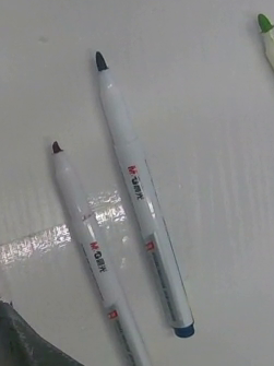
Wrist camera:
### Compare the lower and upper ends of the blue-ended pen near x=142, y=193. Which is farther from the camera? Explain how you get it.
Ends: lower x=186, y=338; upper x=96, y=51
Axis, upper to lower (right, down, forward): [0.29, 0.91, 0.30]
Result: Lower

